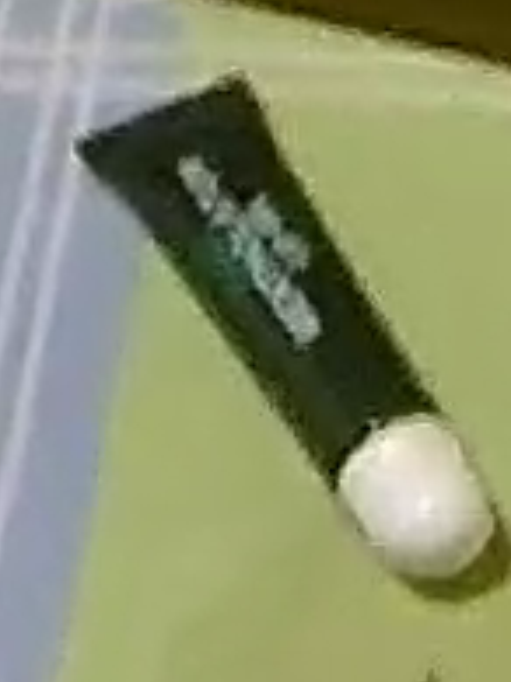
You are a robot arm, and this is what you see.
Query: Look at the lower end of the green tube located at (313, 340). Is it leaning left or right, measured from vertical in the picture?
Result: right
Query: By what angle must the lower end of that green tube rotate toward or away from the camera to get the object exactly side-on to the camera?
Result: turn it away from the camera by 36 degrees
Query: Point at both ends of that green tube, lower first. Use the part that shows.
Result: (476, 584) and (148, 95)
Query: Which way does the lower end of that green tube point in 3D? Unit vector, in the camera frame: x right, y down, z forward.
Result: x=0.44, y=0.67, z=-0.60
